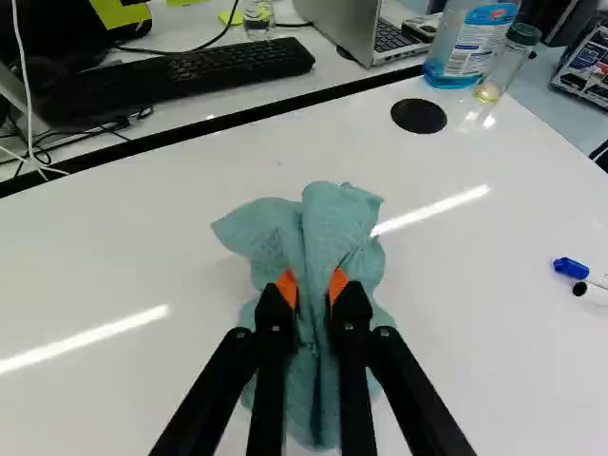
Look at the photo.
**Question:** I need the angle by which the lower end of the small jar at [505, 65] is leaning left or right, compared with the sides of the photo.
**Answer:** 32° left

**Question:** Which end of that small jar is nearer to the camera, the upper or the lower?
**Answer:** upper

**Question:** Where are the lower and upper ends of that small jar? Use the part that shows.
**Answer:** [482, 100] and [529, 25]

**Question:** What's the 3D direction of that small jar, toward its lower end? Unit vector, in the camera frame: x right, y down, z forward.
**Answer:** [0.11, 0.41, 0.91]

